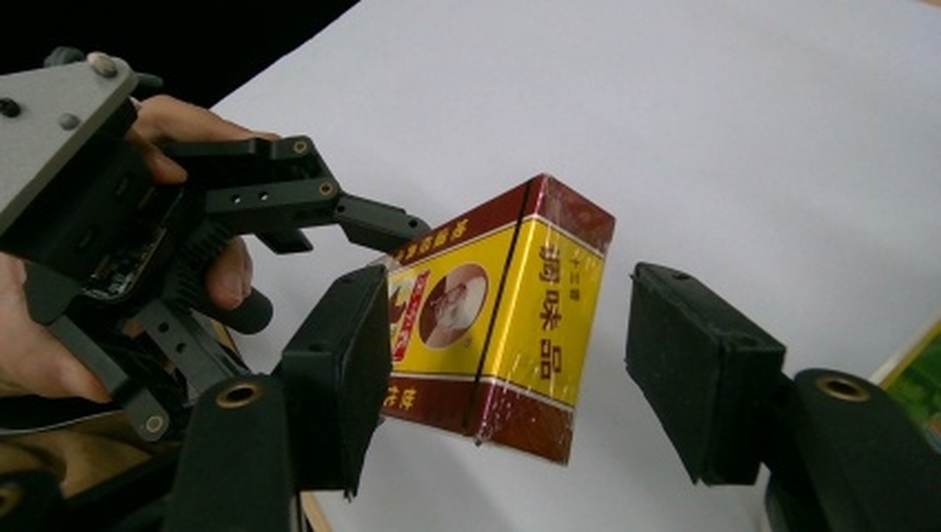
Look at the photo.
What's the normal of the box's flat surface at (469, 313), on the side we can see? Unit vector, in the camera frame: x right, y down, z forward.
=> (-0.80, -0.39, -0.45)
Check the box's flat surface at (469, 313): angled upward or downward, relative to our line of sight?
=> Up.
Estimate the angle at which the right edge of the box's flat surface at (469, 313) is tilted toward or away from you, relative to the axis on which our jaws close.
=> Toward by 54 degrees.
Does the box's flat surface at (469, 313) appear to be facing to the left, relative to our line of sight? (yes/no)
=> Yes.
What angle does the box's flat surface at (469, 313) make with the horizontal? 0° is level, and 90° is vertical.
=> 40 degrees.
